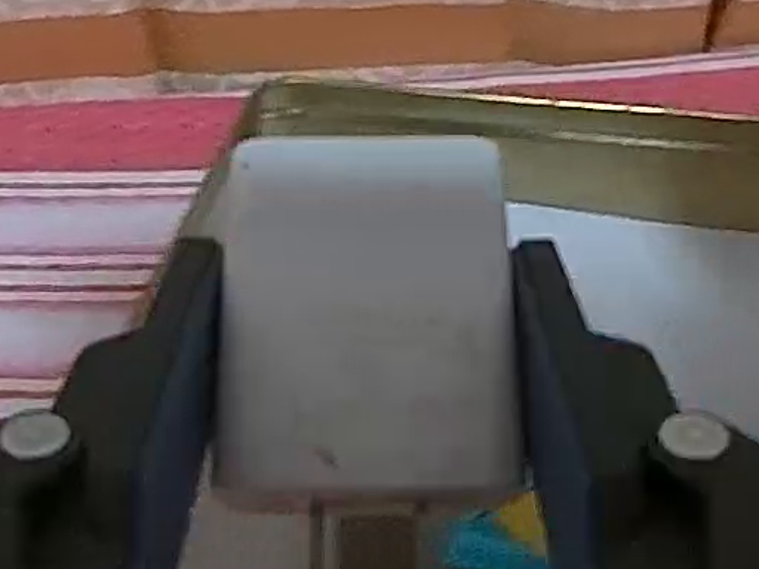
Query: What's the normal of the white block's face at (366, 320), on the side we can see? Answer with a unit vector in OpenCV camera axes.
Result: x=0.04, y=-0.32, z=-0.95
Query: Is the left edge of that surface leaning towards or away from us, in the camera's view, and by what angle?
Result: 2° towards us
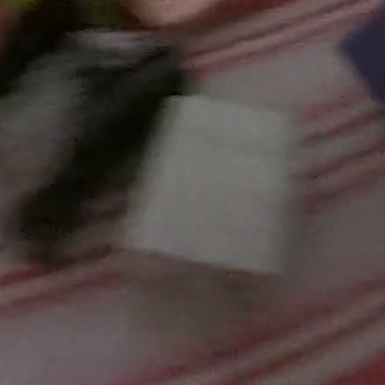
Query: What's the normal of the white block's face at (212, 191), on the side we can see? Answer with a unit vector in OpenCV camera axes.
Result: x=0.04, y=-0.49, z=-0.87
